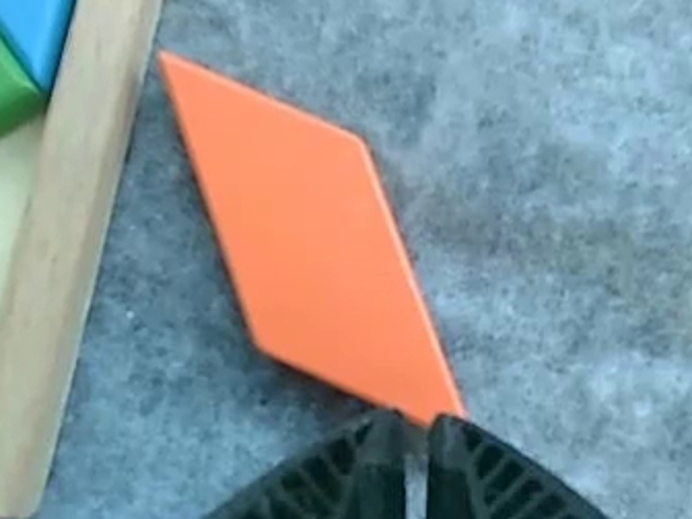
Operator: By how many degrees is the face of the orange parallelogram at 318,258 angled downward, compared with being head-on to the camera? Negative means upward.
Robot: -7
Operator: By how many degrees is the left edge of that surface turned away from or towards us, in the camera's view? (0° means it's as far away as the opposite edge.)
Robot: 4° away from us.
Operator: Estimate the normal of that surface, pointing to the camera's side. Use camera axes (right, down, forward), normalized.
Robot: [-0.04, -0.12, -0.99]
